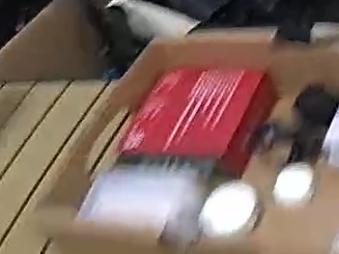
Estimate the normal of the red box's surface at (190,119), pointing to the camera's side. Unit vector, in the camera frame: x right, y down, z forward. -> [-0.36, -0.71, -0.61]
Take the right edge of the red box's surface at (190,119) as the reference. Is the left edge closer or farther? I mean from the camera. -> farther
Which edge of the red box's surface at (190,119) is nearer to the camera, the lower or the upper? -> lower
